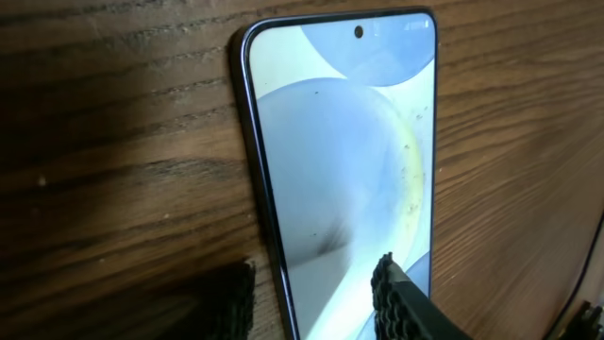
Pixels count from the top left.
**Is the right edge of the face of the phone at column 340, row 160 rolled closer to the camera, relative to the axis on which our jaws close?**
No.

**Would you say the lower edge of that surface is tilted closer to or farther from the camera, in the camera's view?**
Farther from the camera.

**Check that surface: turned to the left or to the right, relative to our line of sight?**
To the right.

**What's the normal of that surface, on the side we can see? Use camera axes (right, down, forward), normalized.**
(0.52, 0.25, -0.82)

